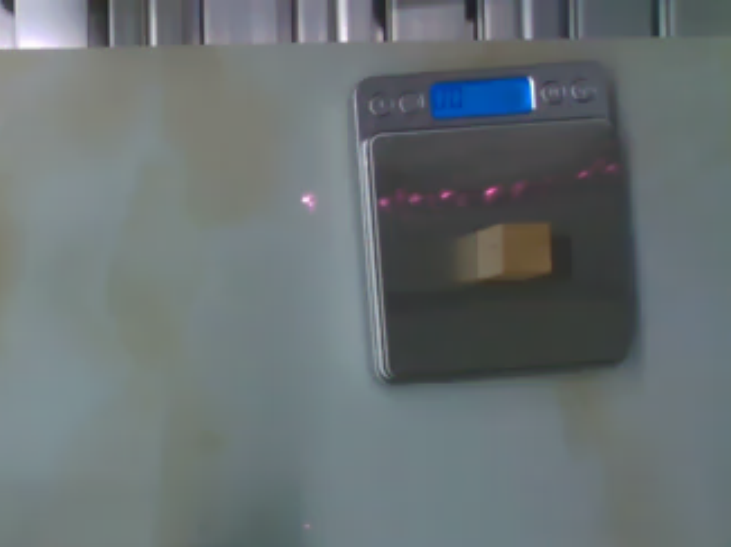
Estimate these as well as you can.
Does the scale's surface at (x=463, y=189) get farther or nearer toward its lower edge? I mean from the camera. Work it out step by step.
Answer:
Normal (right, down, forward): [0.36, -0.12, -0.93]
Result: Nearer.
